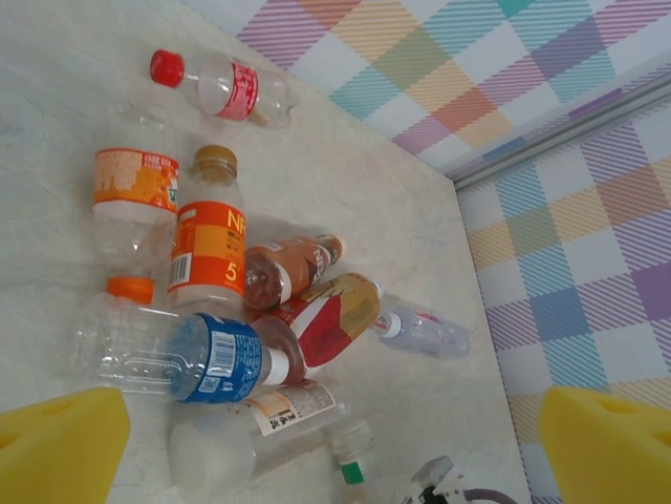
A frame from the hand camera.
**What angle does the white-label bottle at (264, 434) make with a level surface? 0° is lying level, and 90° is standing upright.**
1°

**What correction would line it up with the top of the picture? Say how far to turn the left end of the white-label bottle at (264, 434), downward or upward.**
turn it 26° upward

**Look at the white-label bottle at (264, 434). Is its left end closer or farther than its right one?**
closer

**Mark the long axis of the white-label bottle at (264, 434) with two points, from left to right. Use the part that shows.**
(172, 478) and (345, 395)

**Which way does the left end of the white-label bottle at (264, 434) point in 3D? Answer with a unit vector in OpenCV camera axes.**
(-0.64, 0.04, -0.77)

